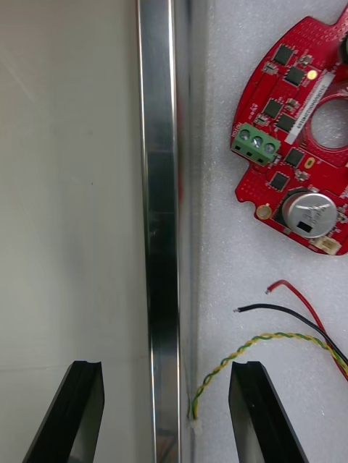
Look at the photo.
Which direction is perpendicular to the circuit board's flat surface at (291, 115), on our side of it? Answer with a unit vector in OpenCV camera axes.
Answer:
(-0.16, 0.19, -0.97)
